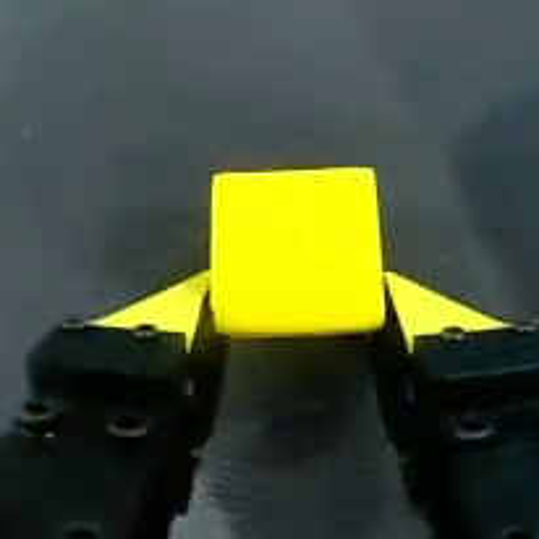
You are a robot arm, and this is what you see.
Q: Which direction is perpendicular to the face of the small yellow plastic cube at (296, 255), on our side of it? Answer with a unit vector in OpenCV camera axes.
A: (-0.13, -0.05, -0.99)
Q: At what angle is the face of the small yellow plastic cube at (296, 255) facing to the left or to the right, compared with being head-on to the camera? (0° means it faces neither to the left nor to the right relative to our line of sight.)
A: 5° left.
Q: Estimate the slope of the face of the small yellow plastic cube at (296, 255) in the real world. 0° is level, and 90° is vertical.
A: 10°.
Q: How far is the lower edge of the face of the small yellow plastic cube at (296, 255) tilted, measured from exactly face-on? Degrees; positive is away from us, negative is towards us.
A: -4
